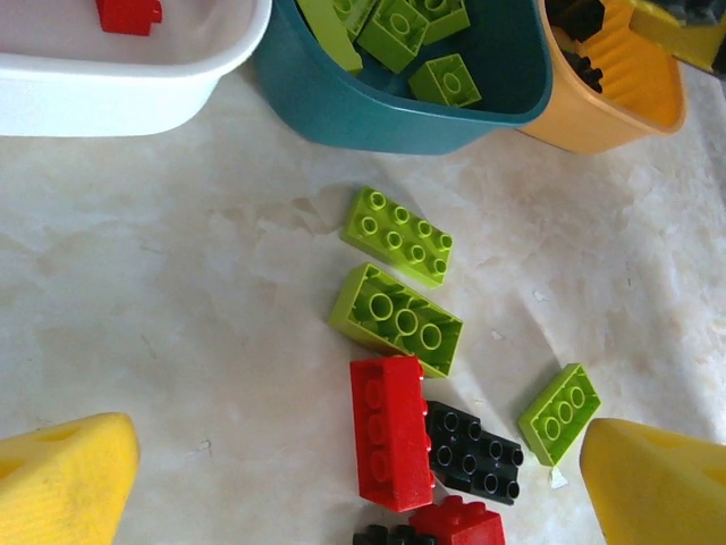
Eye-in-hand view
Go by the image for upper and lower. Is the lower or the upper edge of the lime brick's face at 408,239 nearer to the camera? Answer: lower
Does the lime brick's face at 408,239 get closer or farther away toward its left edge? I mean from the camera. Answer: closer
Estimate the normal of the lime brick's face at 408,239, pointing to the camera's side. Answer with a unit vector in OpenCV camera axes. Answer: x=0.49, y=-0.22, z=-0.84
